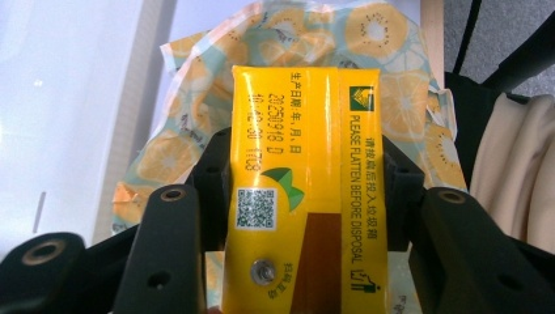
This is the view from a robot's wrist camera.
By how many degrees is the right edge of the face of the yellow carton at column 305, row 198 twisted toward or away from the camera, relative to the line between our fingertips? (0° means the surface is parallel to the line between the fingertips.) away from the camera by 1 degree
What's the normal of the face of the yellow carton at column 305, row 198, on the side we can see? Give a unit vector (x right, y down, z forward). [0.02, -0.22, -0.98]
